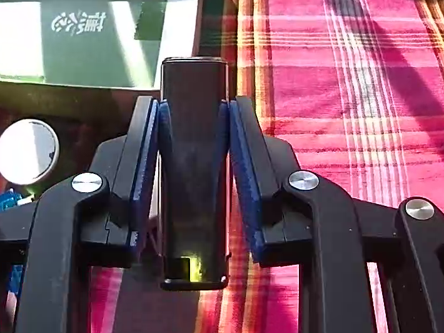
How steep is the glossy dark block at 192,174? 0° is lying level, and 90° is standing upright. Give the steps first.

Ends: upper 188,57; lower 196,290
Axis, lower to upper (right, down, forward): [-0.05, -1.00, 0.03]
Up: [-0.02, -0.36, -0.93]
Result: 19 deg

